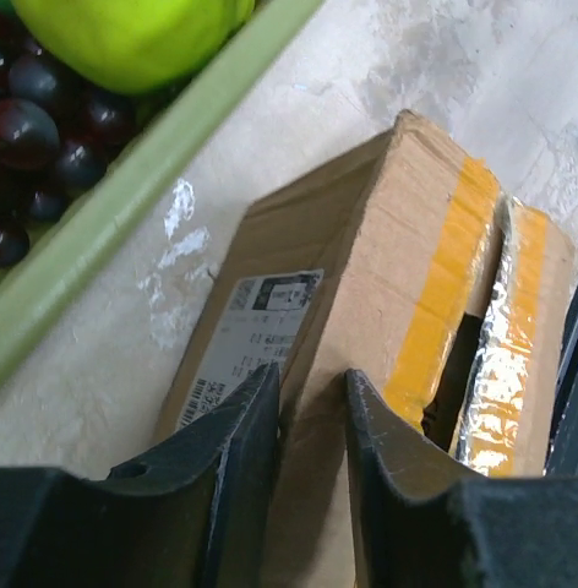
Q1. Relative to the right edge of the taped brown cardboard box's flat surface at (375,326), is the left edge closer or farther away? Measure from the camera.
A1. closer

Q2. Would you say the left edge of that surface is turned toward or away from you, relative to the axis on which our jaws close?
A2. toward me

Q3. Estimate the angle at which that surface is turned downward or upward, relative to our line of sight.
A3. upward by 6 degrees

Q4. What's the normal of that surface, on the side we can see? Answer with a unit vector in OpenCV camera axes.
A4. x=0.44, y=-0.14, z=-0.89

